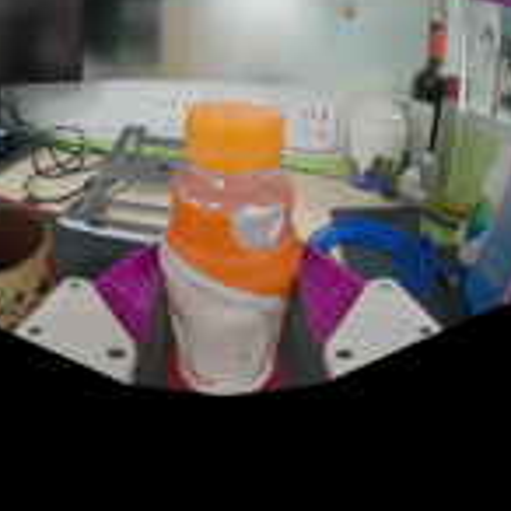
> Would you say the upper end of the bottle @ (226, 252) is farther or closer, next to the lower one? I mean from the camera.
closer
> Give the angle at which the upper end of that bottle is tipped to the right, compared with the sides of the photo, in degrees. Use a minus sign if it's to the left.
3
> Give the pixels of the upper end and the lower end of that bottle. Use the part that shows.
(233, 103) and (219, 393)
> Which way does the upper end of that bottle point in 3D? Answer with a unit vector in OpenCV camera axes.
(0.07, -0.84, -0.53)
